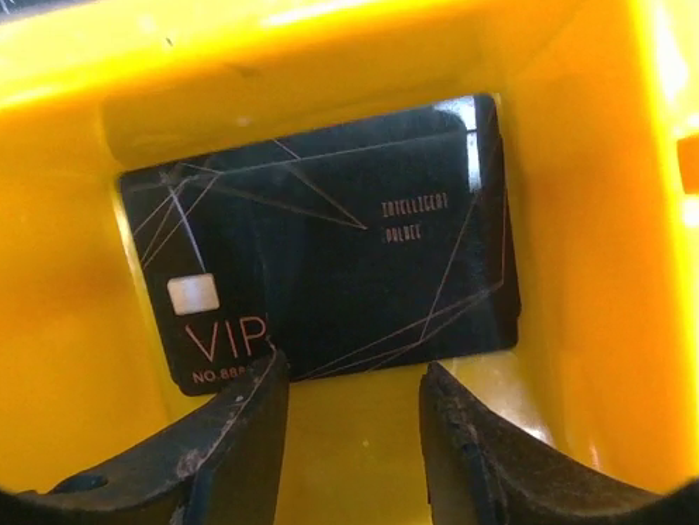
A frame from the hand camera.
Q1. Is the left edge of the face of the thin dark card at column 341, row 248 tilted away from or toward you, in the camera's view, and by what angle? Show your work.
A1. Normal (right, down, forward): [-0.08, 0.11, -0.99]
Result: 5 deg away.

